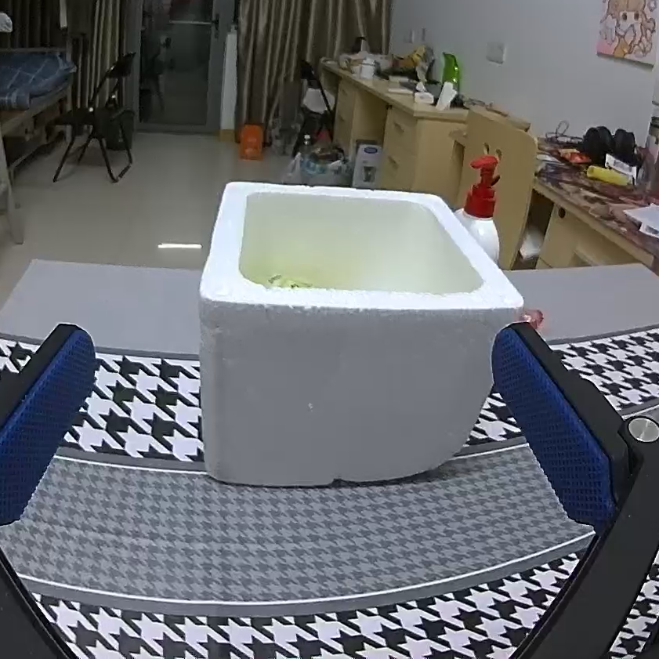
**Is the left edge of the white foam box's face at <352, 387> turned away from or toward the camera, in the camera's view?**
Toward.

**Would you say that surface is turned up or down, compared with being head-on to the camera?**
Down.

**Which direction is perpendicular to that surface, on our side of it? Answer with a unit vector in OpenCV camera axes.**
(0.11, 0.62, -0.78)

